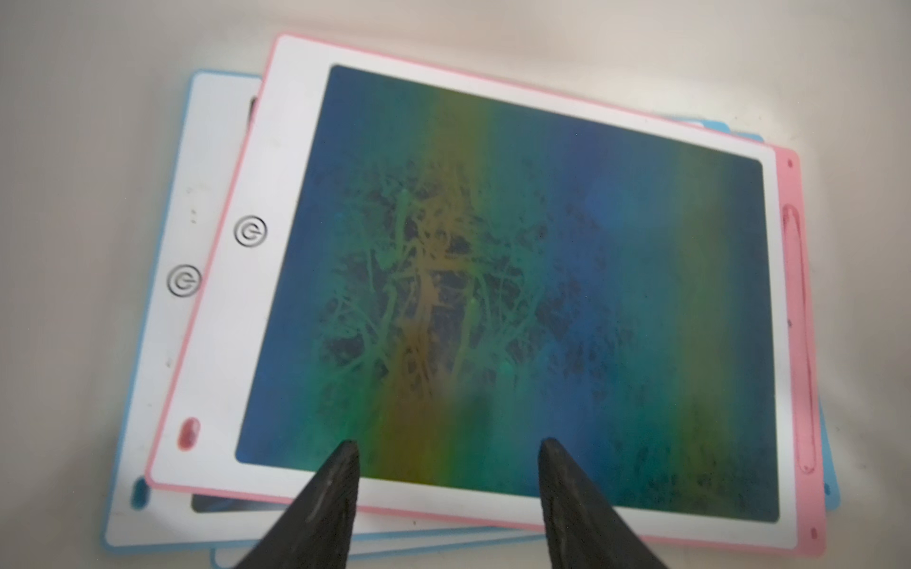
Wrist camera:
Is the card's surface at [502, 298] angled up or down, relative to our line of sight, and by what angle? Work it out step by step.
Normal (right, down, forward): x=0.12, y=-0.12, z=-0.99
Result: up by 5°
